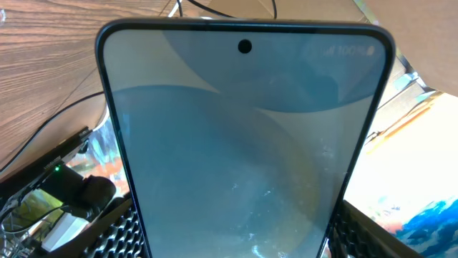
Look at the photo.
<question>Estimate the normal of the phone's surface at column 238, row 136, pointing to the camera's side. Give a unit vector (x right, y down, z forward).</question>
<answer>[-0.02, 0.46, -0.89]</answer>
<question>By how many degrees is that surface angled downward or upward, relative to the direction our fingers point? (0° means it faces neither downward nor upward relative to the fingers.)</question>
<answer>1 degree down</answer>
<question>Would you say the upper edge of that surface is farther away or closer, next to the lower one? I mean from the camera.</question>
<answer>closer</answer>
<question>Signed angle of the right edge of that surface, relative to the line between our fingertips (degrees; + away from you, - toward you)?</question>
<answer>-1</answer>
